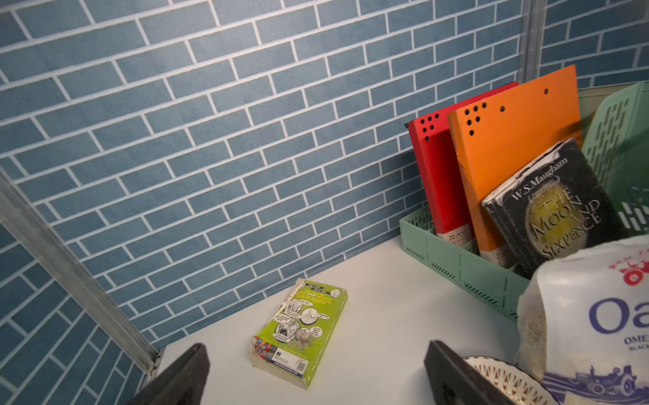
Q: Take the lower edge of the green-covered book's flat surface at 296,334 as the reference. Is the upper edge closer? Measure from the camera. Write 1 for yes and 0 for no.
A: 0
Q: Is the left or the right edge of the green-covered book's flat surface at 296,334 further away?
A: the left edge
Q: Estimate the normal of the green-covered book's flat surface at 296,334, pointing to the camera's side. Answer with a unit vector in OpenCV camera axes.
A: [-0.12, -0.91, -0.40]
